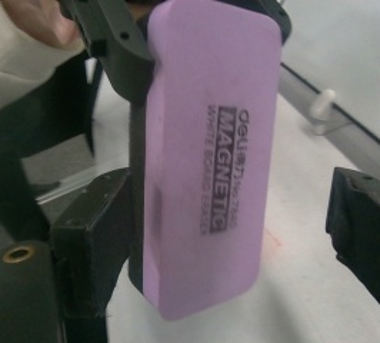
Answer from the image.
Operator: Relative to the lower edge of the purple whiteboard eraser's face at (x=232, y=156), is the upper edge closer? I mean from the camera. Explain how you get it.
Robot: Normal (right, down, forward): (0.50, 0.20, -0.84)
Result: Yes.
